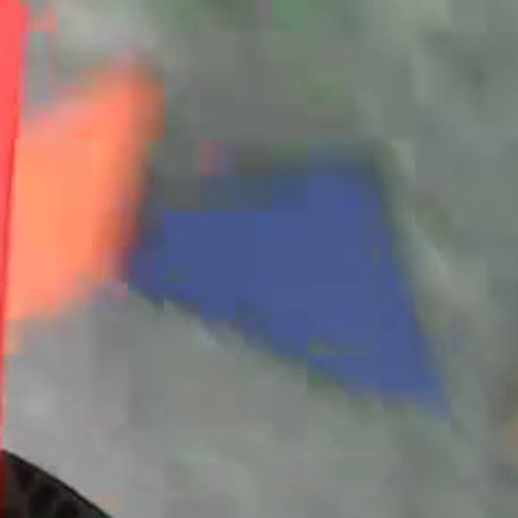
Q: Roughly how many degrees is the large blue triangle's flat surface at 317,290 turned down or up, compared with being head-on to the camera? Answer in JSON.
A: {"direction": "down", "degrees": 14}
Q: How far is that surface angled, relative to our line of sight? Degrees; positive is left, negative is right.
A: -15
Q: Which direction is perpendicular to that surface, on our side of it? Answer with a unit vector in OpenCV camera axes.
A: (0.20, 0.20, -0.96)
